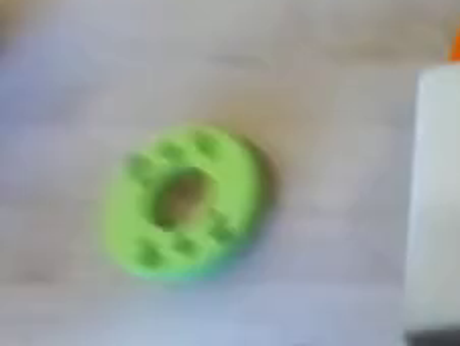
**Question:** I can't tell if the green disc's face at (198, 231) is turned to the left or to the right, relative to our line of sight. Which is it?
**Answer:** To the left.

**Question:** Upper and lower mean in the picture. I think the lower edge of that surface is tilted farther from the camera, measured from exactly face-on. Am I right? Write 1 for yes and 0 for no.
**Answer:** 0

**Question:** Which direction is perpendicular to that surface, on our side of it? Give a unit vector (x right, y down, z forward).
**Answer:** x=-0.43, y=-0.23, z=-0.87

